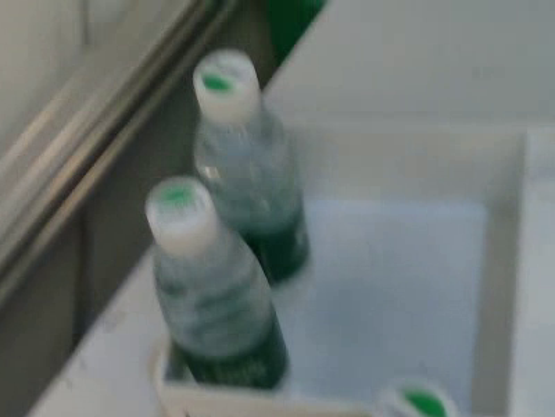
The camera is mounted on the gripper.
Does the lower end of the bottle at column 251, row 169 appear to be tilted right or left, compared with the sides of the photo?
Right.
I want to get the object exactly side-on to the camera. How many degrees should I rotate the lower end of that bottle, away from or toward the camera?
Turn it toward the camera by 37°.
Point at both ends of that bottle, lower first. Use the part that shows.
column 288, row 278 and column 211, row 54
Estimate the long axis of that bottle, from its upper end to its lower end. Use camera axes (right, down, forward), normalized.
[0.25, 0.74, 0.63]
